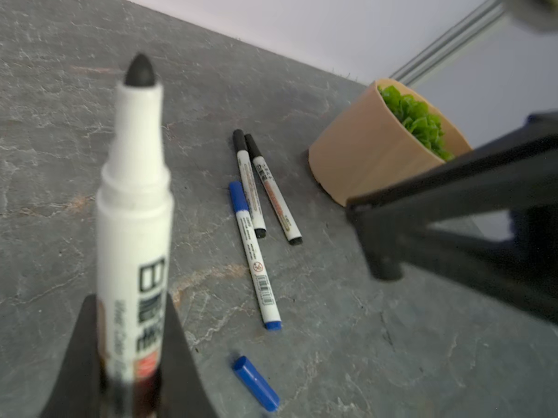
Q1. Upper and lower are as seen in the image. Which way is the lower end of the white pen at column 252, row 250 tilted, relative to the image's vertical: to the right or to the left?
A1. right

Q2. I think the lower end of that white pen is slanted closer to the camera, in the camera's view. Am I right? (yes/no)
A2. yes

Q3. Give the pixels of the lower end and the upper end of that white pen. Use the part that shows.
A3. column 274, row 330 and column 233, row 181

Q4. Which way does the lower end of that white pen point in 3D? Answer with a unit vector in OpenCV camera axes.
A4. [0.27, 0.88, -0.40]

